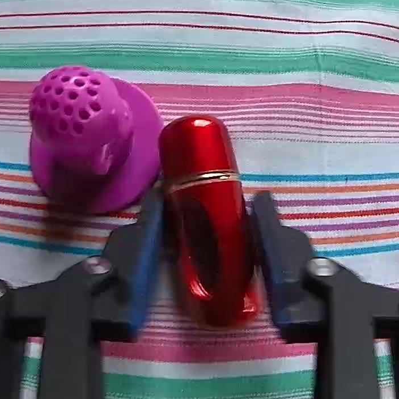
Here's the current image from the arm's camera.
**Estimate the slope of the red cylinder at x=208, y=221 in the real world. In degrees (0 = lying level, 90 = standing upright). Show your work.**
Ends: lower x=224, y=327; upper x=193, y=115
Axis, upper to lower (right, down, forward): [0.13, 0.98, -0.16]
Up: [0.03, -0.14, -0.99]
Result: 1°

